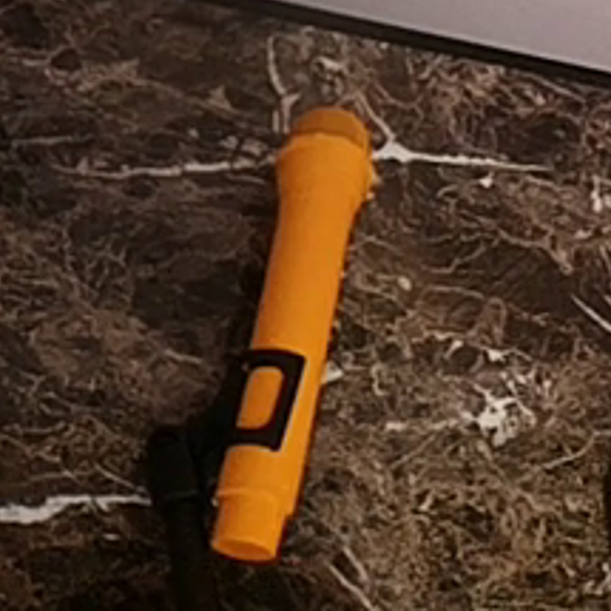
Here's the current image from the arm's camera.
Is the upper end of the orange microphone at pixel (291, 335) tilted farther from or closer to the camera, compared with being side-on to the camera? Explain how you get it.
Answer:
Ends: upper (330, 108); lower (246, 561)
Axis, lower to upper (right, down, forward): [0.13, -0.83, 0.54]
Result: Farther from the camera
